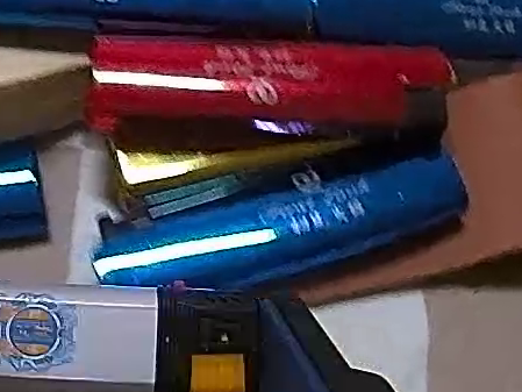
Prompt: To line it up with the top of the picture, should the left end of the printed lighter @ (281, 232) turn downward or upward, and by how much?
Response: Turn it 13 degrees up

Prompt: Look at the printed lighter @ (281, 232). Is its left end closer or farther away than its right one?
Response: Closer

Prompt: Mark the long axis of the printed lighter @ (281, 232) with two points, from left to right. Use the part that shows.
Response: (93, 271) and (465, 186)

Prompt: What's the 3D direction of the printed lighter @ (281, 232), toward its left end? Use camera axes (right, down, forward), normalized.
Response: (-0.95, 0.19, -0.25)

